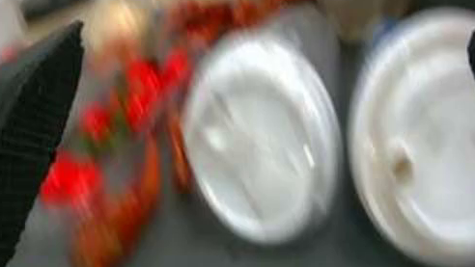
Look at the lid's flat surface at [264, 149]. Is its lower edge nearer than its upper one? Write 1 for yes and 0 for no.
0
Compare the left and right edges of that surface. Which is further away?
Left.
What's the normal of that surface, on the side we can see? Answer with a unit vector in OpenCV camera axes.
[-0.27, 0.33, -0.90]
